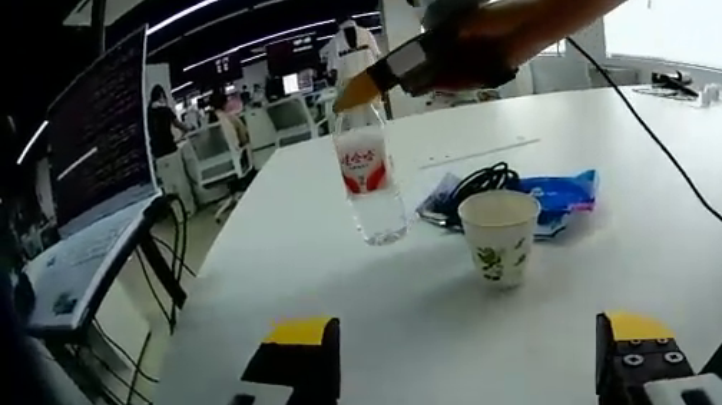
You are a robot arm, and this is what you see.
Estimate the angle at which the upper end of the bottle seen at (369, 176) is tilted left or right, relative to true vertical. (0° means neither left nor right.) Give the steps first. Ends: upper (353, 108); lower (389, 243)
Axis, lower to upper (right, down, forward): (-0.28, -0.89, -0.35)
Up: (-0.25, -0.88, -0.41)
Result: 1° left
